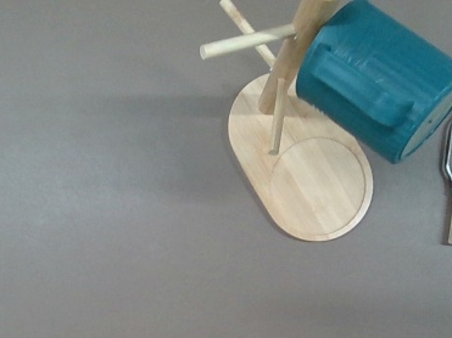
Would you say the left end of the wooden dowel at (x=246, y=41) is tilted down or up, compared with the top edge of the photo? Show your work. Ends: left (x=200, y=52); right (x=294, y=29)
Result: Down.
